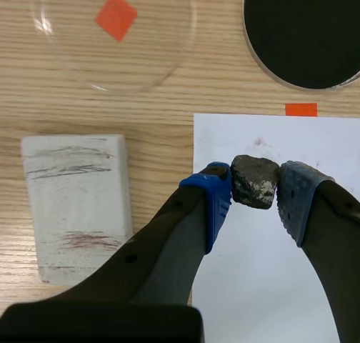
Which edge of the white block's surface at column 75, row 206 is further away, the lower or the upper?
the lower edge

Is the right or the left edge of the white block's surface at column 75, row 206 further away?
the left edge

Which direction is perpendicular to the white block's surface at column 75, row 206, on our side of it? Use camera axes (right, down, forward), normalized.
x=-0.18, y=0.18, z=-0.97

